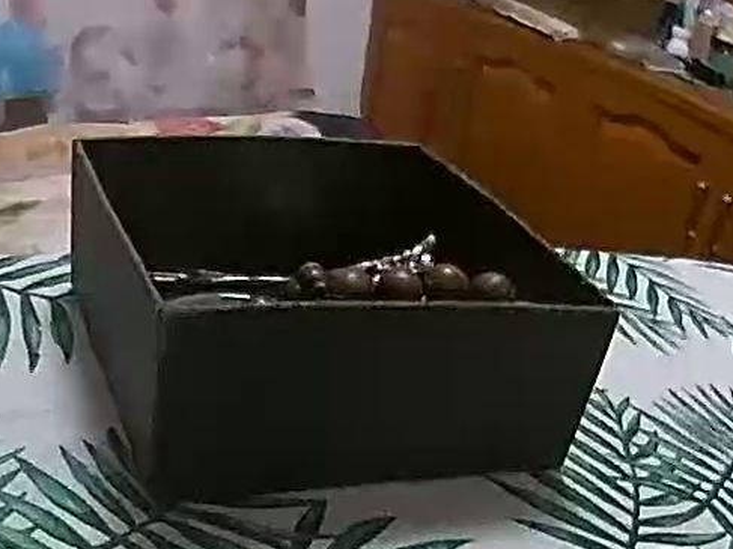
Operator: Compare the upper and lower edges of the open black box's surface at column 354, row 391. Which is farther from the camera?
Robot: the lower edge
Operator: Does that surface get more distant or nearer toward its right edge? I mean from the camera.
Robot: more distant
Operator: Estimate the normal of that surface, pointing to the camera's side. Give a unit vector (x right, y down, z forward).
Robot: [0.38, 0.46, -0.80]
